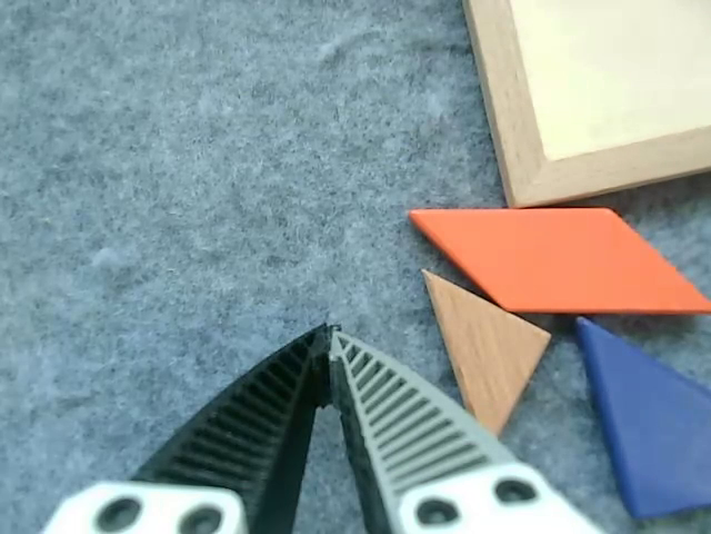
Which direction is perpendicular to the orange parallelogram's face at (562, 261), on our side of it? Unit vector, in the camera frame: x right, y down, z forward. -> (-0.12, -0.09, -0.99)
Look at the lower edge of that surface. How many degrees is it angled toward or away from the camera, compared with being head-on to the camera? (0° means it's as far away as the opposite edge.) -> toward the camera by 6 degrees
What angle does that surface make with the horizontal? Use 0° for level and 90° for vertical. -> 1 degree
